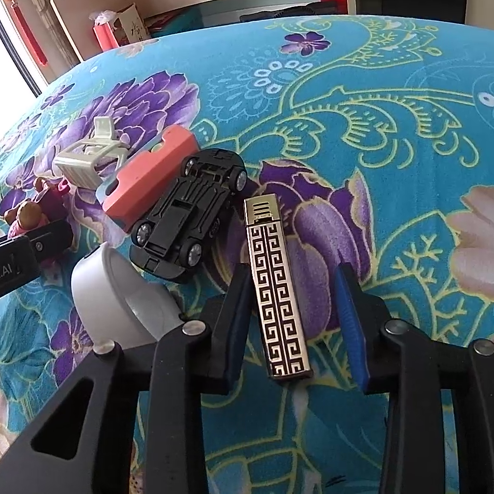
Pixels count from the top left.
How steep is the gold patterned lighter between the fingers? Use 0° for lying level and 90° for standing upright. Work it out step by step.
Ends: lower <290, 380>; upper <258, 196>
Axis, upper to lower (right, down, forward): (0.10, 0.88, -0.47)
Up: (-0.30, -0.41, -0.86)
Result: 1 degree
